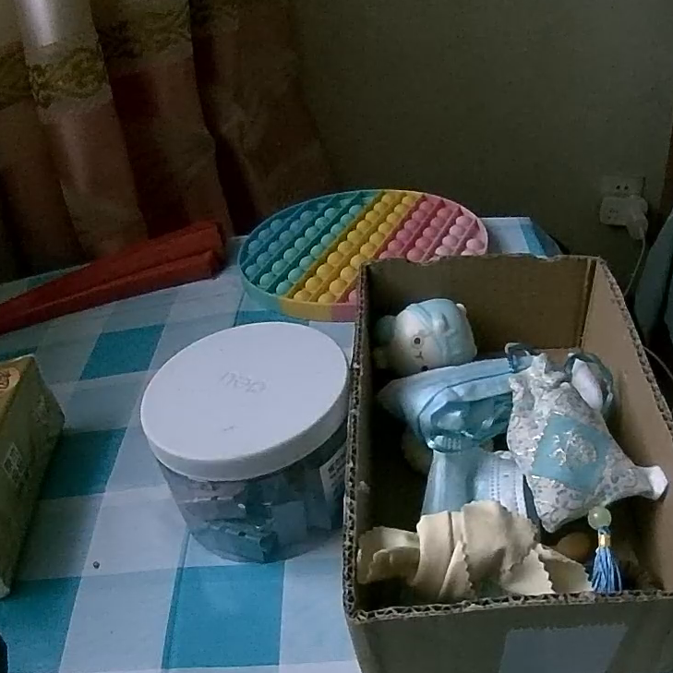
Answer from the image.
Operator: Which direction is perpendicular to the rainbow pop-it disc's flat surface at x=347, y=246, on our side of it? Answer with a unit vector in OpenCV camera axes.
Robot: [-0.11, -0.81, -0.57]
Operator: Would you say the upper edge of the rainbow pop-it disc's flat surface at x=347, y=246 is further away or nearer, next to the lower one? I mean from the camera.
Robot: further away
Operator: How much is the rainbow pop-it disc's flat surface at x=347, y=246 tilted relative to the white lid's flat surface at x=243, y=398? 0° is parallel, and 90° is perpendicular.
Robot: 1°
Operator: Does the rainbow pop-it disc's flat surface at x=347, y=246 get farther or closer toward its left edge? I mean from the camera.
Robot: farther
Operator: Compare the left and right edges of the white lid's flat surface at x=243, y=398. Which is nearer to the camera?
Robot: right
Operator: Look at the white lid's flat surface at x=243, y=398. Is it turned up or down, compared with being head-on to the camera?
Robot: up
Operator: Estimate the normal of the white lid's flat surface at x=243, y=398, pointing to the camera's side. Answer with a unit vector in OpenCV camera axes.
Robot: [-0.13, -0.81, -0.58]
